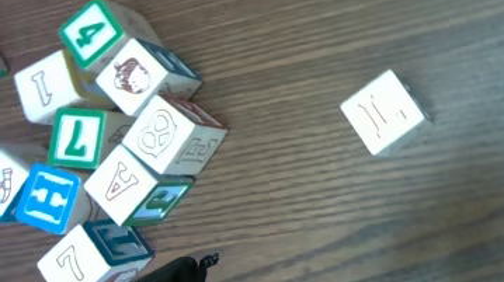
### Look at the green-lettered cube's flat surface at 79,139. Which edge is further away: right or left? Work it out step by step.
Normal (right, down, forward): (-0.49, -0.05, -0.87)
Result: the left edge

